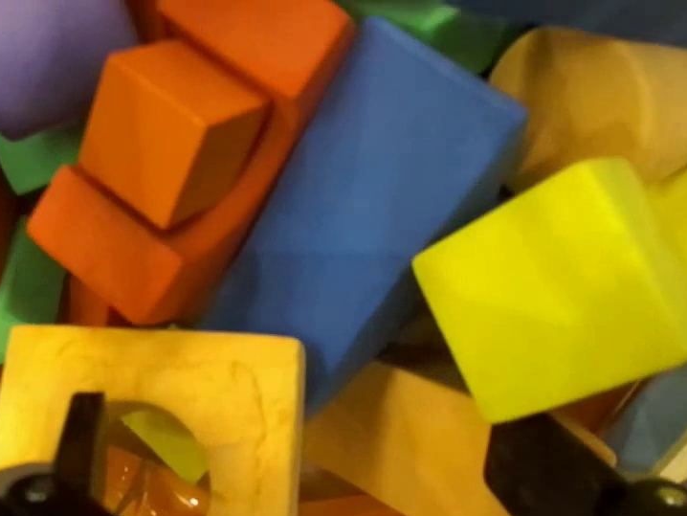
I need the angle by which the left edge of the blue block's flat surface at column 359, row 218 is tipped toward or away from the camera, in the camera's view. 27° away
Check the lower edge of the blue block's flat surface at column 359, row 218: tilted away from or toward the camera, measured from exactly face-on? Away
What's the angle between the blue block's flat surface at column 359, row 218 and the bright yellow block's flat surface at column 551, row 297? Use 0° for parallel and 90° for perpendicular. 11°
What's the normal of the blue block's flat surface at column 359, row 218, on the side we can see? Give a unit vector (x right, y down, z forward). (-0.45, 0.29, -0.84)
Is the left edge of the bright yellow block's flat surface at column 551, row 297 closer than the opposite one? No
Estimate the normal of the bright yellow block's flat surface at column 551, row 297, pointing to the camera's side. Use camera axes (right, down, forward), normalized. (-0.56, 0.13, -0.82)
